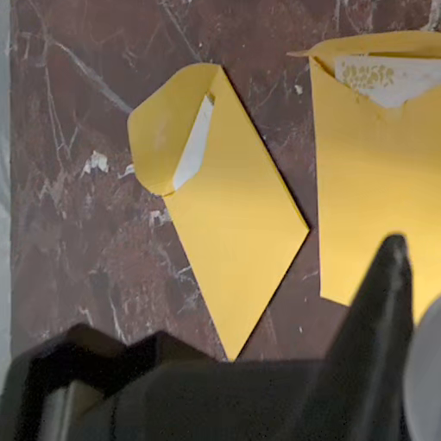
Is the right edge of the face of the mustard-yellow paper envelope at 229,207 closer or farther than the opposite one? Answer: Closer.
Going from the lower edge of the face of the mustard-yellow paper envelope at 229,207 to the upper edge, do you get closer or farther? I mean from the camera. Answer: Closer.
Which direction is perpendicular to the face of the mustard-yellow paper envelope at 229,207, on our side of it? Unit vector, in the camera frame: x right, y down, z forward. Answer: [-0.85, 0.24, -0.46]
